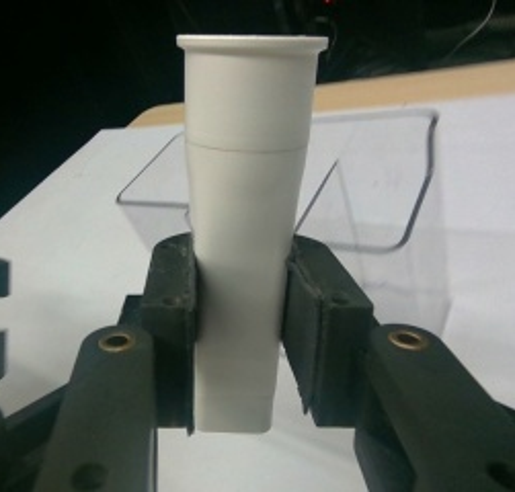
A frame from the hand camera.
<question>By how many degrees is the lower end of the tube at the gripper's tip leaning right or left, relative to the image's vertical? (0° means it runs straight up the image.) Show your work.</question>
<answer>Ends: lower (230, 433); upper (251, 35)
Result: left by 3°</answer>
